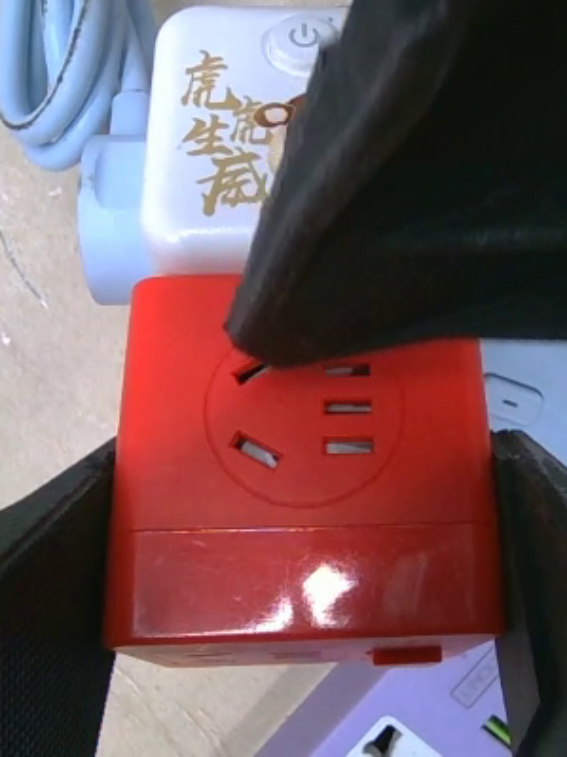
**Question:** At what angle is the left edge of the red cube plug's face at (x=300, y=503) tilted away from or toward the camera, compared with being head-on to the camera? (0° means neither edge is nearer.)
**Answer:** 3° away

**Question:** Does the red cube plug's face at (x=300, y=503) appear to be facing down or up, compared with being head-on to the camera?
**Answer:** up

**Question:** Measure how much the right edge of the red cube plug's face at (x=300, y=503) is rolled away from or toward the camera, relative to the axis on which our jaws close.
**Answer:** 1° away

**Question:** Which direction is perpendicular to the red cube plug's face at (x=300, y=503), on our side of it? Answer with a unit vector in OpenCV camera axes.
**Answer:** (-0.07, -0.30, -0.95)

